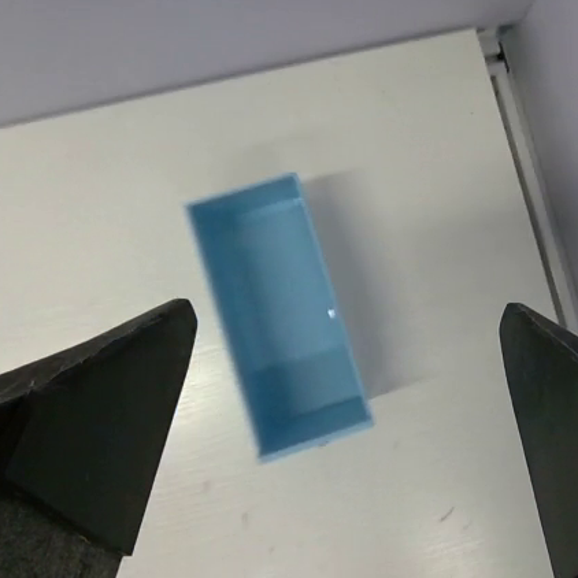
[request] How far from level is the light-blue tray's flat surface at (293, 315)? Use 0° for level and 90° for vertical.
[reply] 1°
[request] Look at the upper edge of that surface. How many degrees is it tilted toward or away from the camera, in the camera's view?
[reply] 2° toward the camera
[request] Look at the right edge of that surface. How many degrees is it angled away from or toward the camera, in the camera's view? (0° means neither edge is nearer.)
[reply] 3° toward the camera
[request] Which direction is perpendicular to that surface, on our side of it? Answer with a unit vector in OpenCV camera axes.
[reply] x=-0.06, y=-0.01, z=-1.00
